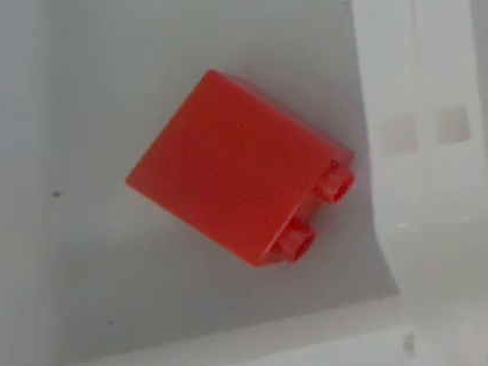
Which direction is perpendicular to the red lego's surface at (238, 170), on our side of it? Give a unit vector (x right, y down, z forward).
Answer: [-0.39, -0.01, -0.92]
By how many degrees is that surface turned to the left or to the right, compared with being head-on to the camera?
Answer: To the left by 24 degrees.
